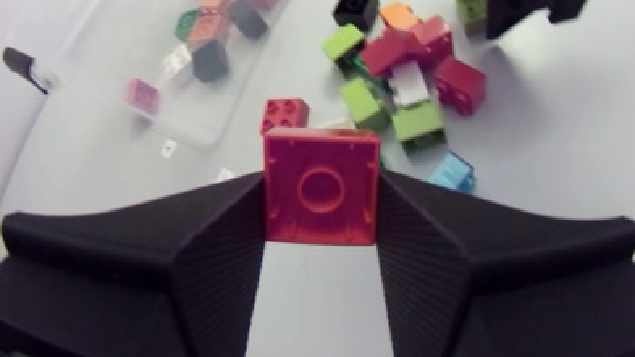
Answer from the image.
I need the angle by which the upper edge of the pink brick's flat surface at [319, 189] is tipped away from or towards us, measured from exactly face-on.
towards us by 17 degrees
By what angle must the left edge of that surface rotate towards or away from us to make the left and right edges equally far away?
turn it towards us by 2 degrees
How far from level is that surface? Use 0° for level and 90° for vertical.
37 degrees
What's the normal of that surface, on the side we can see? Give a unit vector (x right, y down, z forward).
[-0.04, 0.26, -0.96]
